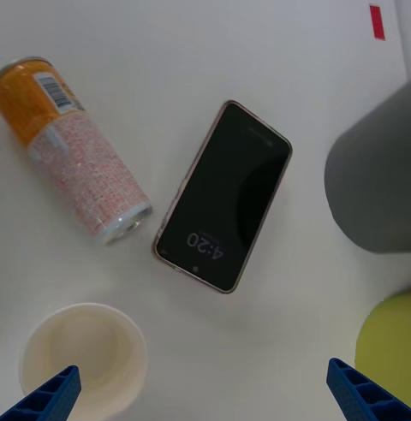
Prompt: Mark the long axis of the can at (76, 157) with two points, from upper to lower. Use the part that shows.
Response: (11, 62) and (128, 232)

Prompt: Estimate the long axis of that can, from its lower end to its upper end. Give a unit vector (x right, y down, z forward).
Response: (-0.55, -0.84, 0.02)

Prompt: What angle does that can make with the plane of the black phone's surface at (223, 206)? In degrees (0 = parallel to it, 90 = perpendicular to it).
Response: 0 degrees

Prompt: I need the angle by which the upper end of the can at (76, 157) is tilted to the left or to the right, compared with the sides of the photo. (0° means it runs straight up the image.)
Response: Left by 35 degrees

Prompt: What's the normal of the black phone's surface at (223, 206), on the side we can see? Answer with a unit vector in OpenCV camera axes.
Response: (0.36, -0.26, -0.90)

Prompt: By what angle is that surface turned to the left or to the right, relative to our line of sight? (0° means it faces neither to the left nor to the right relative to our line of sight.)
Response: Right by 25 degrees

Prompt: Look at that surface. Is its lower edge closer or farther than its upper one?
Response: Closer

